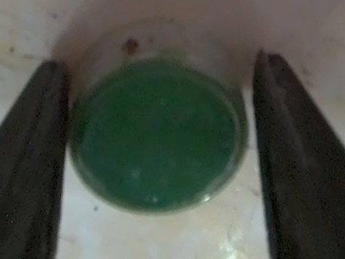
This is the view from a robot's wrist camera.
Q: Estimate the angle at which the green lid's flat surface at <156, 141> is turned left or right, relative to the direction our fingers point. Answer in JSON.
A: {"direction": "right", "degrees": 2}
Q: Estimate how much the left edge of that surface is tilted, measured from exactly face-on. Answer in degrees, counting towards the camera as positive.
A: 2
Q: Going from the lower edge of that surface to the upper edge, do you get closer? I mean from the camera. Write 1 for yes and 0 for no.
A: 1
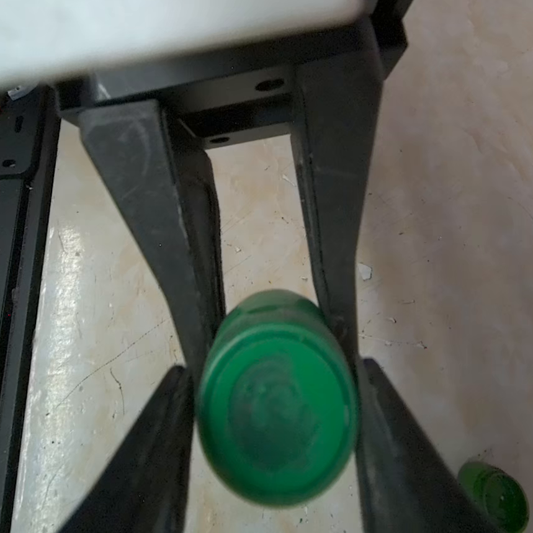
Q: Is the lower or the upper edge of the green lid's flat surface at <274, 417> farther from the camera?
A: Lower
